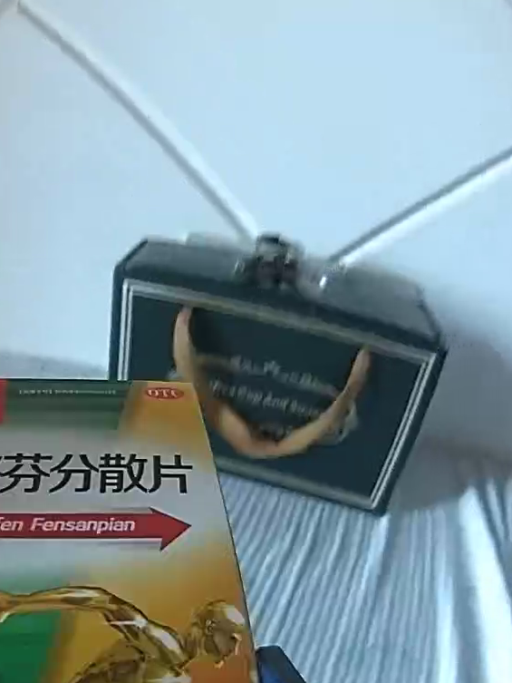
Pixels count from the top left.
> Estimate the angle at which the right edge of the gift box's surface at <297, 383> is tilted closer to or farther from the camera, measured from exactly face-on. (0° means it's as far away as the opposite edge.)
Closer by 2 deg.
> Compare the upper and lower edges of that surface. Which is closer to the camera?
Upper.
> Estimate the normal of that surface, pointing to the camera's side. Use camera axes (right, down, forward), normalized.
x=-0.09, y=0.40, z=-0.91
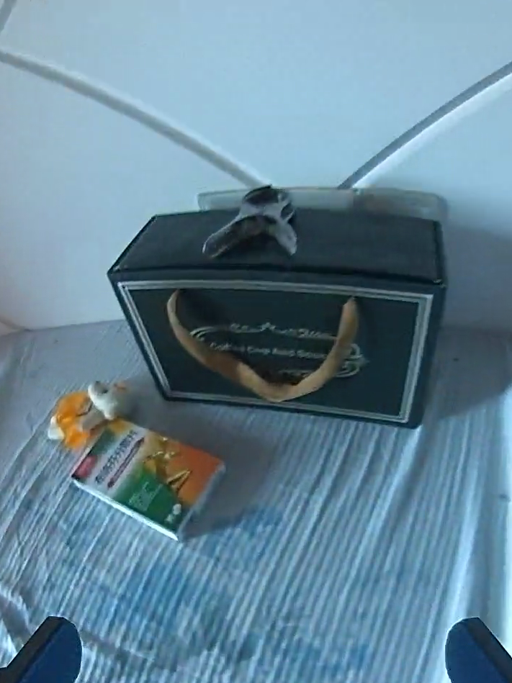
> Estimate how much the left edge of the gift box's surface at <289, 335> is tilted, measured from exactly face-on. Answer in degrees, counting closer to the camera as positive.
-15
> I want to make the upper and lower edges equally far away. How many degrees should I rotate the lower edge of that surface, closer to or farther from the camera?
Turn it closer to the camera by 43 deg.
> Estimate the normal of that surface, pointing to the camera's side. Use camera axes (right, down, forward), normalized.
x=-0.24, y=0.68, z=-0.70
